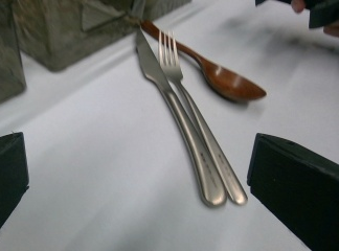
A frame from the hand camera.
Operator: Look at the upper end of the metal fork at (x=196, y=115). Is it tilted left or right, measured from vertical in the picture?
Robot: Left
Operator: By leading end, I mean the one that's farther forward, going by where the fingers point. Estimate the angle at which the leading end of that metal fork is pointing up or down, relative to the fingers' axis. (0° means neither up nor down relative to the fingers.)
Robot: Up by 32°
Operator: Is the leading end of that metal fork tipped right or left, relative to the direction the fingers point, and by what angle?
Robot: Left by 11°
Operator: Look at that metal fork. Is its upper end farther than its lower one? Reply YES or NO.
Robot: YES
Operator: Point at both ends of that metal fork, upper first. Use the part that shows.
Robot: (x=154, y=35) and (x=242, y=204)
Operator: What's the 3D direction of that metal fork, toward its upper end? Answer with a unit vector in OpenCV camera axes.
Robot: [-0.30, -0.75, 0.58]
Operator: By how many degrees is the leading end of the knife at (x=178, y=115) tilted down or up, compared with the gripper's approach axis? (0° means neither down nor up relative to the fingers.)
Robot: Up by 33°
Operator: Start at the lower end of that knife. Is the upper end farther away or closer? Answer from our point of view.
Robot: Farther away
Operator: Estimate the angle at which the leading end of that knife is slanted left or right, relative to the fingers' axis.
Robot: Left by 14°
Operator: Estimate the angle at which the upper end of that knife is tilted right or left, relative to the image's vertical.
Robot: Left by 28°
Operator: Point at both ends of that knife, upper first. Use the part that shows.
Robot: (x=134, y=32) and (x=224, y=203)
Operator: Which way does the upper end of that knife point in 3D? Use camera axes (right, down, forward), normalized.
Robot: [-0.35, -0.75, 0.56]
